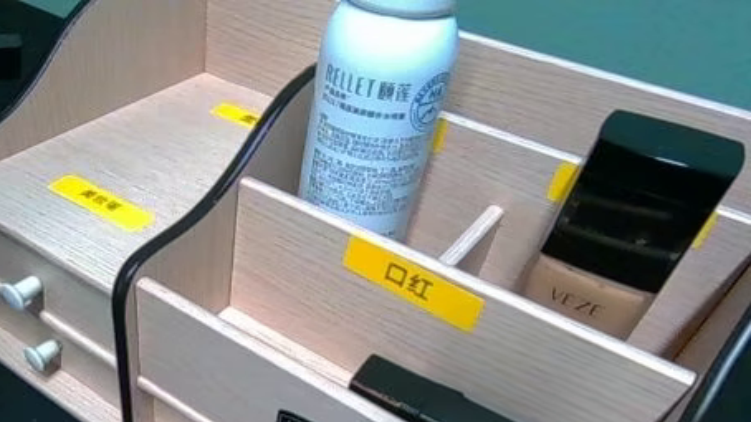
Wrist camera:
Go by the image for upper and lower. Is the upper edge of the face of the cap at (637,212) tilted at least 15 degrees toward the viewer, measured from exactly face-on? yes
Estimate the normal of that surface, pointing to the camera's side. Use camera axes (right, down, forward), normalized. x=-0.36, y=0.39, z=-0.85
